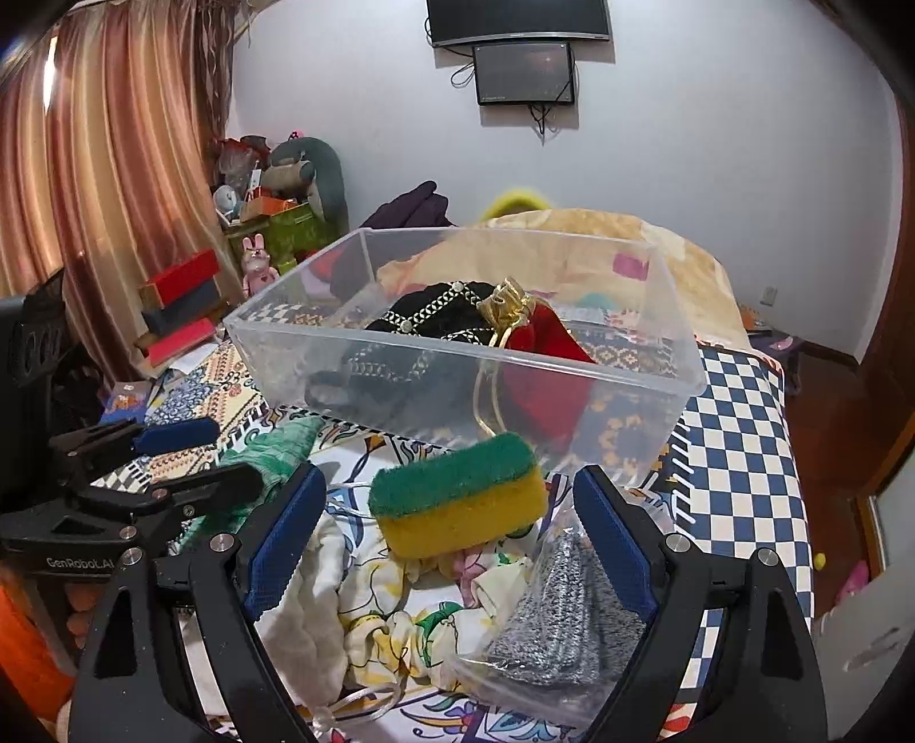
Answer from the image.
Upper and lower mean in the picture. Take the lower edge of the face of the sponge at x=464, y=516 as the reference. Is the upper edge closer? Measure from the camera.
Yep
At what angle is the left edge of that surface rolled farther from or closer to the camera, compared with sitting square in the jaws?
Closer to the camera by 4°
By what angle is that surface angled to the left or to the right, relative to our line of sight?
To the right by 9°
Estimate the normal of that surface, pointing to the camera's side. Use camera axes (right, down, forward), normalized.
[0.11, 0.19, -0.98]
